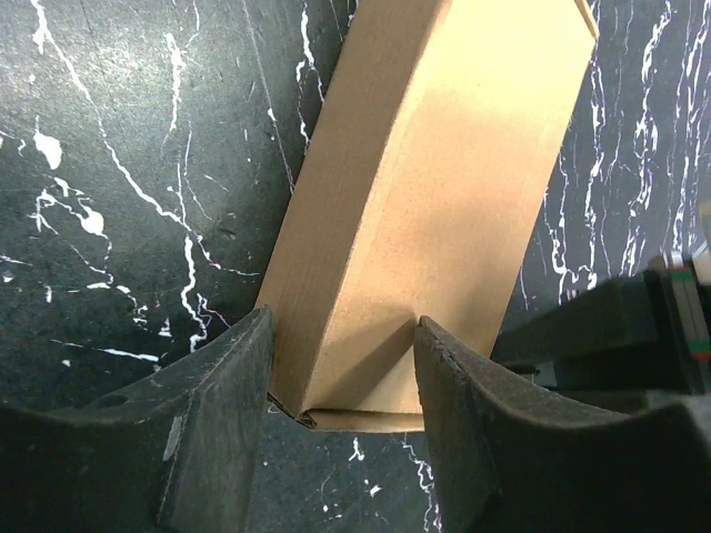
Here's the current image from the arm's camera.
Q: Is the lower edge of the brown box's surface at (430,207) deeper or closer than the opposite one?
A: Deeper
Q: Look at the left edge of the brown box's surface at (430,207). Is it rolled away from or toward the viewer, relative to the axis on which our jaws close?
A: Toward
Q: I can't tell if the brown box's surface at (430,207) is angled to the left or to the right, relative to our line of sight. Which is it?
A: Right
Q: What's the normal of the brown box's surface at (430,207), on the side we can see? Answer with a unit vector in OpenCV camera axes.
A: x=0.58, y=0.24, z=-0.78
